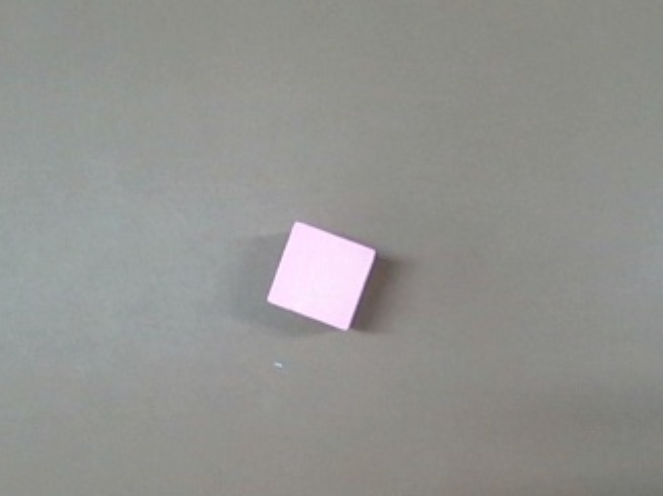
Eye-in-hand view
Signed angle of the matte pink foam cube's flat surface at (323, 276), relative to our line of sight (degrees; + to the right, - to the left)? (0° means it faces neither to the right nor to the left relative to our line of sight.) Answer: -4
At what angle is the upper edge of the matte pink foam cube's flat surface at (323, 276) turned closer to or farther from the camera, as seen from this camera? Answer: 4° farther from the camera
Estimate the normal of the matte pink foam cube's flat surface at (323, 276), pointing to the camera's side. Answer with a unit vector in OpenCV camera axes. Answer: (-0.07, -0.10, -0.99)
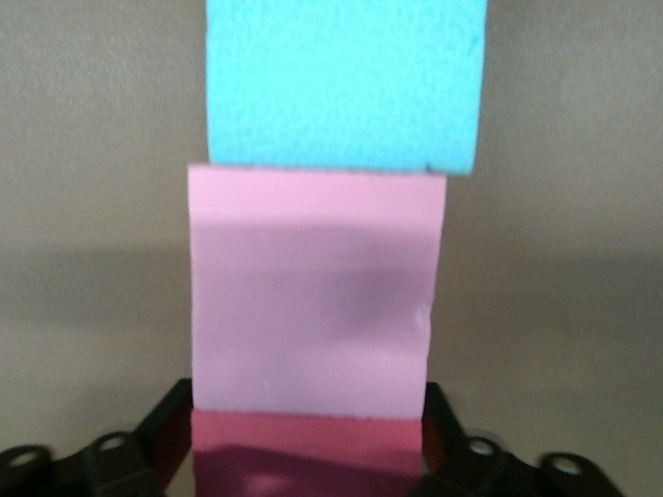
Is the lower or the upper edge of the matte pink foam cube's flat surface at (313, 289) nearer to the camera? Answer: the upper edge
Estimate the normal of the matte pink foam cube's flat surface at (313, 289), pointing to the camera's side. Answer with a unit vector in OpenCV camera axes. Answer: (-0.02, 0.20, -0.98)
